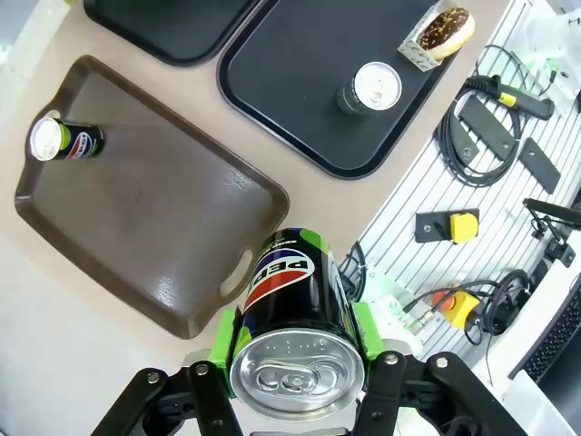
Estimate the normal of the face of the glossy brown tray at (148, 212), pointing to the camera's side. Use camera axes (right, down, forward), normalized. x=0.06, y=0.24, z=-0.97
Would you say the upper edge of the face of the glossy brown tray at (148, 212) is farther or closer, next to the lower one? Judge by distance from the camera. closer
